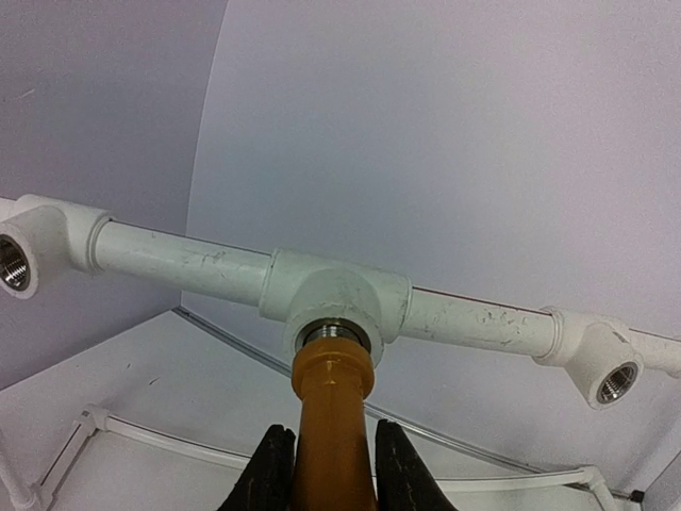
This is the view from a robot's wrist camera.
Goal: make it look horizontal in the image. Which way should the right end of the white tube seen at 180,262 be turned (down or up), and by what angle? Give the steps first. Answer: Ends: right 264,284; left 96,239
Result: turn it 15 degrees up
